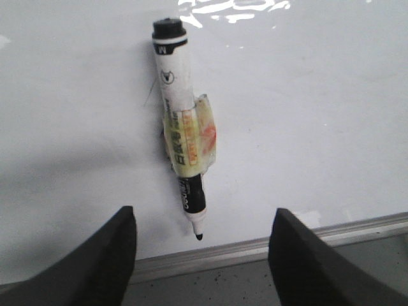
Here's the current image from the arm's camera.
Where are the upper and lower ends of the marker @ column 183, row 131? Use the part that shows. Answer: column 167, row 18 and column 198, row 240
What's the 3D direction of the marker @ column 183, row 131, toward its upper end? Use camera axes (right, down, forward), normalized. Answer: x=-0.08, y=-0.82, z=-0.56
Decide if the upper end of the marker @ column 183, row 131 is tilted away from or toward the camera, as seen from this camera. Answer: toward
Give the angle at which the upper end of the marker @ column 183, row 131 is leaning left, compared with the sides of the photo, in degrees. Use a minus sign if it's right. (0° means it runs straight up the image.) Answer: 8
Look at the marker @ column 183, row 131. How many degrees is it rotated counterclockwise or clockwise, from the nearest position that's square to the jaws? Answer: 8 degrees counterclockwise
